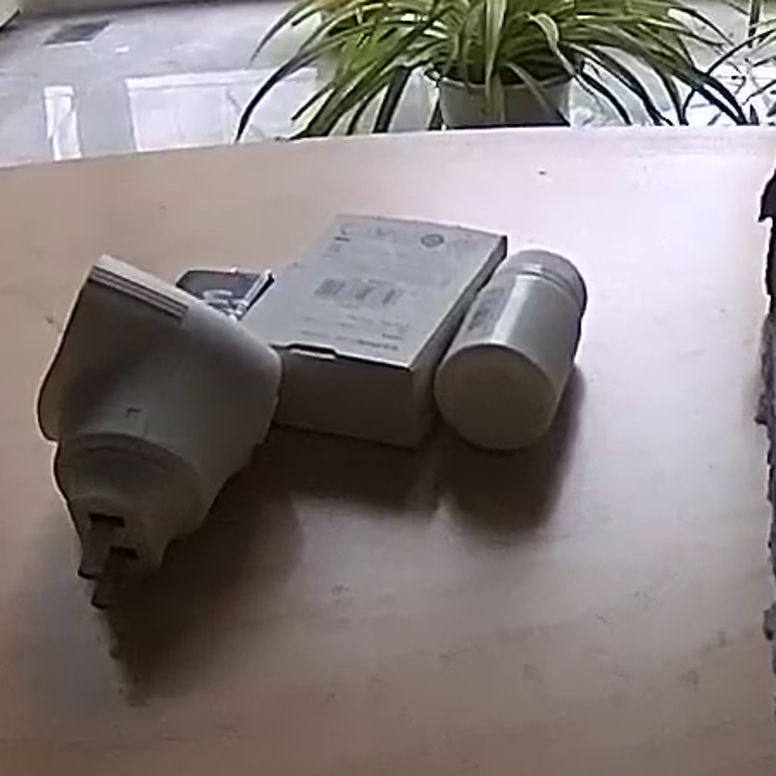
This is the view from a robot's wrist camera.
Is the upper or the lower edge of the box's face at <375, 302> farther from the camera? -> upper
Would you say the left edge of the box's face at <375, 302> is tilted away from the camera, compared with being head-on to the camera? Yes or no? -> yes
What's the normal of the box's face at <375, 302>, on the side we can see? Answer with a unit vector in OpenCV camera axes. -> (-0.09, -0.82, -0.57)
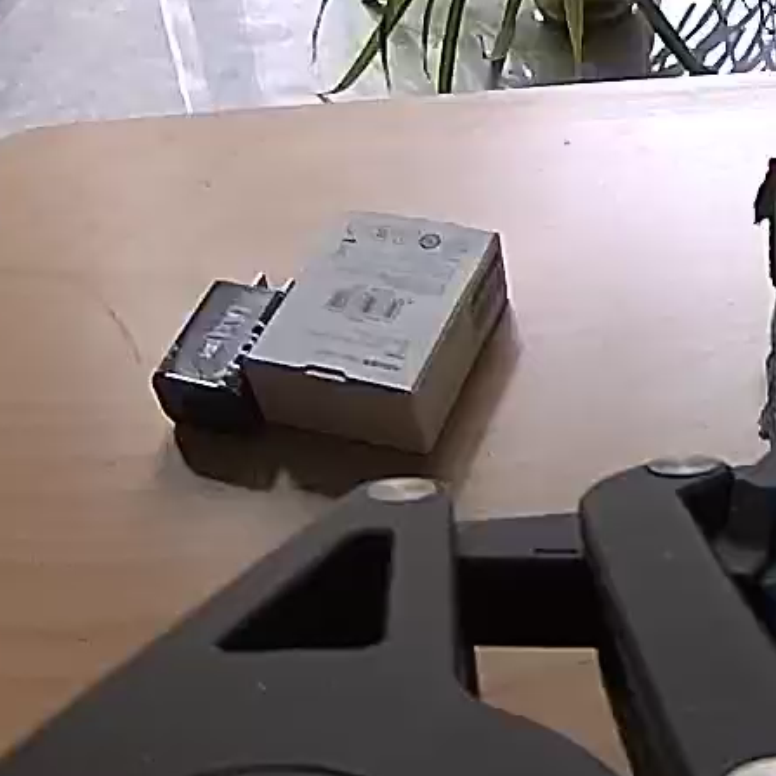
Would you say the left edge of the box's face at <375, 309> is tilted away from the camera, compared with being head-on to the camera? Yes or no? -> yes
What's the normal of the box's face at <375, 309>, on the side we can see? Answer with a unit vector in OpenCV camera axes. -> (-0.21, -0.72, -0.66)
